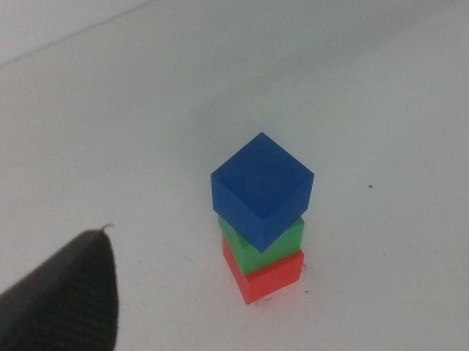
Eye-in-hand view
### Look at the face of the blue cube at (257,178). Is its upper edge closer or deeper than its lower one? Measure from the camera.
deeper

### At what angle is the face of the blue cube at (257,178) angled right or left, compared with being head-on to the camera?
left by 1 deg

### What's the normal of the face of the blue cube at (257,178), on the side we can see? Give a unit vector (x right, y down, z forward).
(-0.05, -0.44, -0.90)

